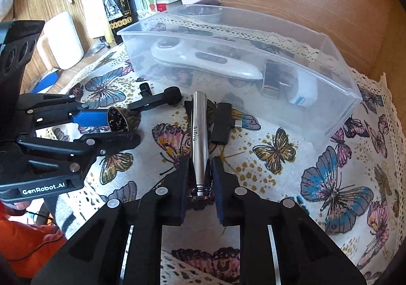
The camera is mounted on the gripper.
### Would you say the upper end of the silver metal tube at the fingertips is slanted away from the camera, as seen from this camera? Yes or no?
Yes.

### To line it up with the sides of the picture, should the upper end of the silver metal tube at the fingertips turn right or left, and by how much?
Turn it right by 3 degrees.

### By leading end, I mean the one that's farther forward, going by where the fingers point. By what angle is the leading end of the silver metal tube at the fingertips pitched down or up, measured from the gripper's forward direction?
Up by 41 degrees.

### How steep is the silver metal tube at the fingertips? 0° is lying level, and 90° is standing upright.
3 degrees.

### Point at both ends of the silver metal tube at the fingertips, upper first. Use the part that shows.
(197,91) and (202,198)

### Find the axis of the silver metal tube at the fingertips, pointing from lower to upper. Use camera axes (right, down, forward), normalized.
x=-0.05, y=-0.89, z=0.46

